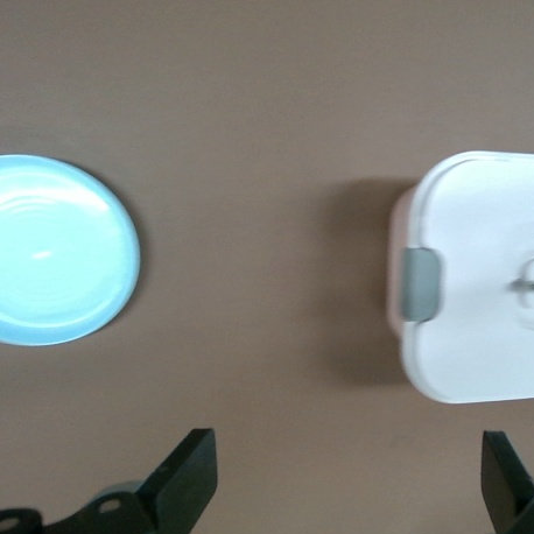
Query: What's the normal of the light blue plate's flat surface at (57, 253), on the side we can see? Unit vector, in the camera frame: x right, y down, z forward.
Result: [0.02, 0.16, -0.99]
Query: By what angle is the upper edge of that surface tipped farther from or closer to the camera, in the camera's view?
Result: closer to the camera by 9°
